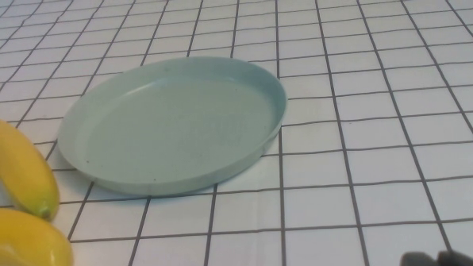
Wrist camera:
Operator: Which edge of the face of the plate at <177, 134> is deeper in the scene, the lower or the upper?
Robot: the upper edge
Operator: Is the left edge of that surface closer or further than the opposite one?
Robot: further
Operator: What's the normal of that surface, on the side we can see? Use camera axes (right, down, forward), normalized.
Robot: [-0.14, -0.81, -0.57]
